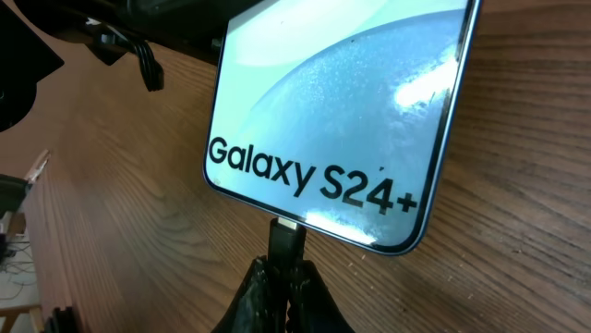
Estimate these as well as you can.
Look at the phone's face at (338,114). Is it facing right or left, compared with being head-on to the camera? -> left
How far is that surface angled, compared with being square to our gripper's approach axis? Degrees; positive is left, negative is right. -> 33
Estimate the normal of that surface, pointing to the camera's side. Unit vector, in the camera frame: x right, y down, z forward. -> x=-0.50, y=-0.03, z=-0.86
